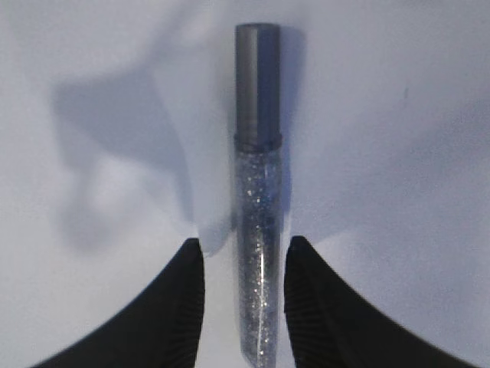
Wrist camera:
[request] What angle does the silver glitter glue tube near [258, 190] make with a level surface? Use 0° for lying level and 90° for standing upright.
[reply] 1 degree
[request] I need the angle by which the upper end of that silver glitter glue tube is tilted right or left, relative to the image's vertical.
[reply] 0 degrees
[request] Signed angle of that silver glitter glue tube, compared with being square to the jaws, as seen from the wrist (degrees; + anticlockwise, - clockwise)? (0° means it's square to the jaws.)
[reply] 1
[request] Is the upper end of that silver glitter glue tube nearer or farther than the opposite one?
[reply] nearer
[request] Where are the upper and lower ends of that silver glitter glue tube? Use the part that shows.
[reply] [258, 23] and [258, 367]
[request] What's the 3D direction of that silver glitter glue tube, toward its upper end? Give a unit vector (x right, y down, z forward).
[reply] x=-0.02, y=-0.88, z=-0.48
